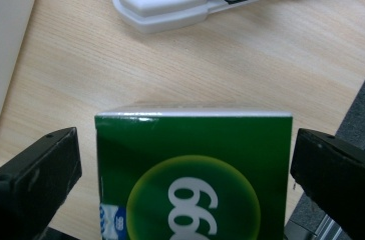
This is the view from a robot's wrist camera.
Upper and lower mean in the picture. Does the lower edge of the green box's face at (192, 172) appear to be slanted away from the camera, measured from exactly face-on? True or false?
true
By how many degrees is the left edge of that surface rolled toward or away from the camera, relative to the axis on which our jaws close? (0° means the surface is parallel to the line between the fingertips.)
away by 3°
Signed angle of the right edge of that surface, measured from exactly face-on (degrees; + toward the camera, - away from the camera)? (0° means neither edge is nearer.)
-4
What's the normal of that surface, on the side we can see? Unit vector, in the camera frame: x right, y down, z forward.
x=0.03, y=0.15, z=-0.99
